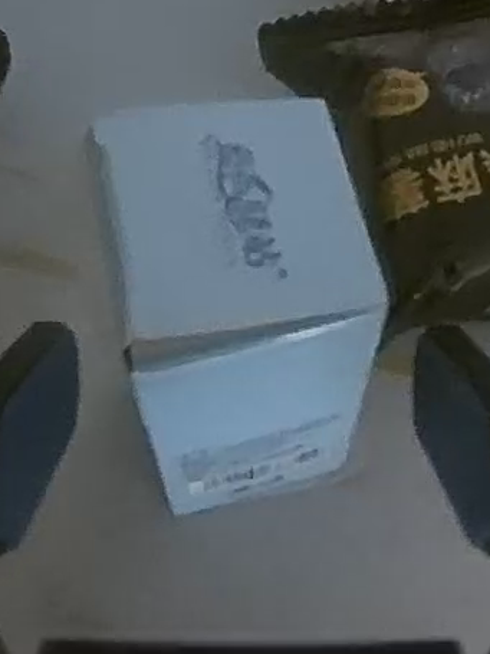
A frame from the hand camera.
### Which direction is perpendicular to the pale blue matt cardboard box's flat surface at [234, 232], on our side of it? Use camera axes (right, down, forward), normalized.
[0.16, -0.37, -0.92]

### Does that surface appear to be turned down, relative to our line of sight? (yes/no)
No.

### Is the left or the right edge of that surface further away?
Right.

